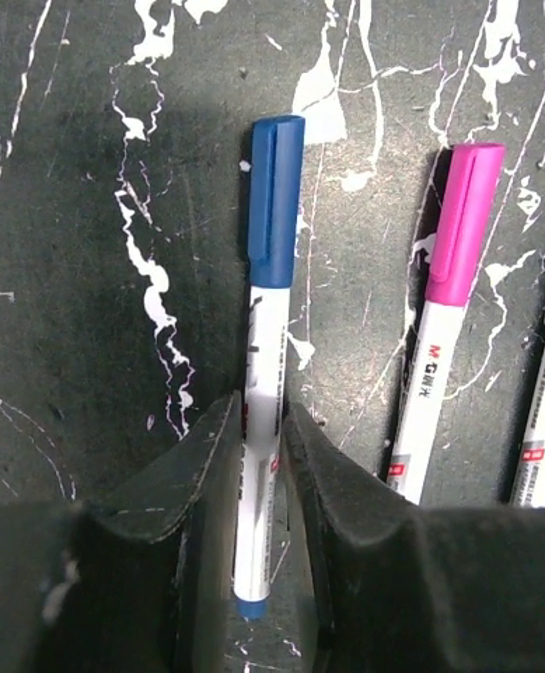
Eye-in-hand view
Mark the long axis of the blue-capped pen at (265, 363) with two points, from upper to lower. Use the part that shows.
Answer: (277, 115) and (251, 619)
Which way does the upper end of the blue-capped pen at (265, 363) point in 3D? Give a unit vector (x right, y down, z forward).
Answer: x=0.05, y=-0.96, z=-0.26
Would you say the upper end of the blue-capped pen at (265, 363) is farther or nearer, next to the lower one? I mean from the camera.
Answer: Nearer.
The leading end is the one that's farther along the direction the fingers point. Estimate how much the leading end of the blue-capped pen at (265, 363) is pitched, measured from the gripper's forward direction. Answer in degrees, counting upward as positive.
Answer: 56
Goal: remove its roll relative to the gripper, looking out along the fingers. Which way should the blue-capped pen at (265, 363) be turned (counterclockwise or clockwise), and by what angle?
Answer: Turn it 3° CCW.
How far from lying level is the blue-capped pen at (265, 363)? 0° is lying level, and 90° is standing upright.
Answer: 1°.
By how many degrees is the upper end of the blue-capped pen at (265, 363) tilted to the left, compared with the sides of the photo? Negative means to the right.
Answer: -3
